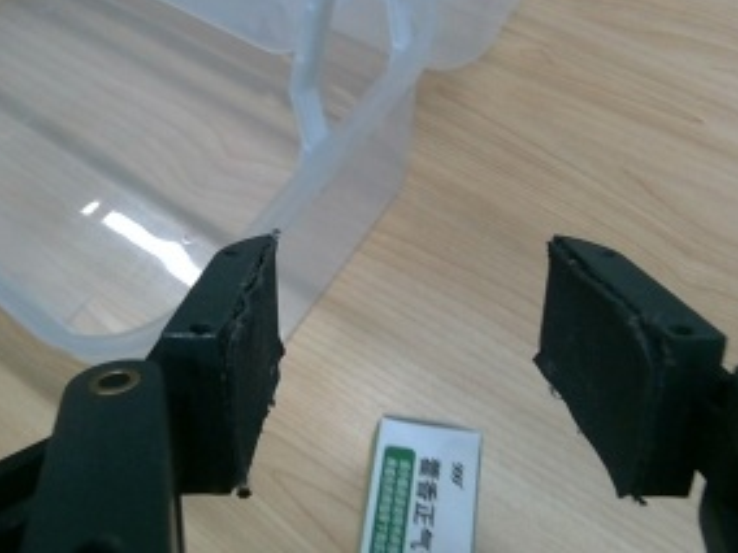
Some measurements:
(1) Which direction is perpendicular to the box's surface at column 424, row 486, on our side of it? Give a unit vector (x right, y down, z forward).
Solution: x=-0.04, y=-0.41, z=-0.91
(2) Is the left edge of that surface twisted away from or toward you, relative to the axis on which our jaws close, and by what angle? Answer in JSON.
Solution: {"direction": "away", "degrees": 3}
